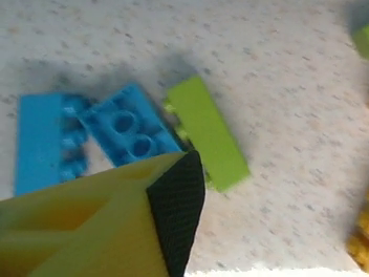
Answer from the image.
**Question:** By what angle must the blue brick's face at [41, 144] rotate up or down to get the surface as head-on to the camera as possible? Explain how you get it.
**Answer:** Normal (right, down, forward): [-0.08, 0.09, -0.99]
Result: turn it up by 5 degrees

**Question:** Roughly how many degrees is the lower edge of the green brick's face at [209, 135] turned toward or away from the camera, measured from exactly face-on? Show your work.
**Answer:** Normal (right, down, forward): [-0.08, 0.10, -0.99]
Result: away from the camera by 5 degrees

